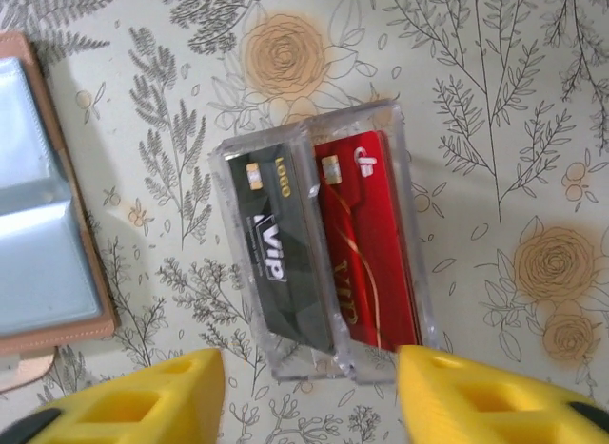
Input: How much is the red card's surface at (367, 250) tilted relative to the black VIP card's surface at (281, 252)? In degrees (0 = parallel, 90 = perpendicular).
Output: 0°
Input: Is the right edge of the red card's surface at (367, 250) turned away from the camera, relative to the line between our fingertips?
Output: no
